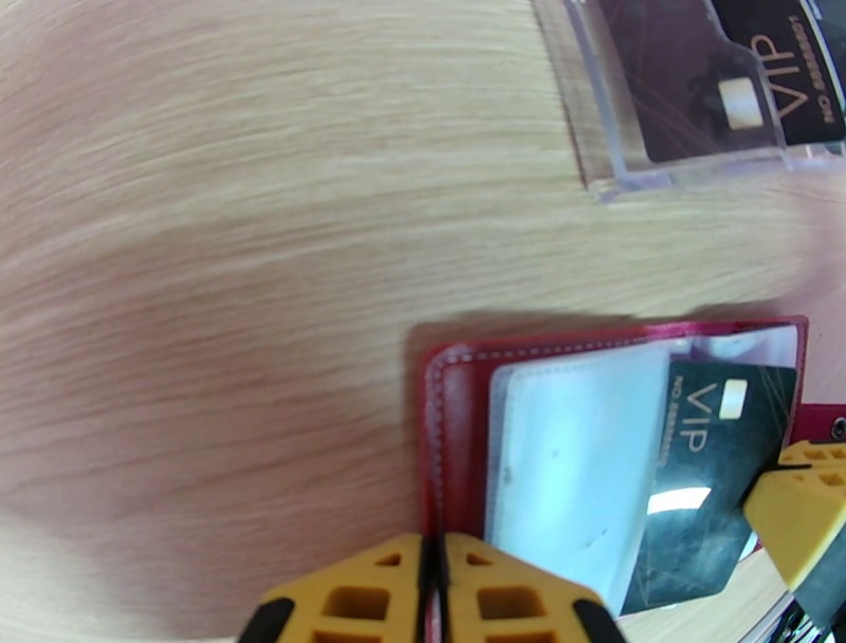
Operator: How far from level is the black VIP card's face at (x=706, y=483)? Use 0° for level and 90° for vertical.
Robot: 18 degrees
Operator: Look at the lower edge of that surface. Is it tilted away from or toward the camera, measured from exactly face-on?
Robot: Away
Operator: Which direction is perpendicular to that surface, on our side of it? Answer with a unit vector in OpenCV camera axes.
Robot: x=-0.01, y=0.11, z=-0.99
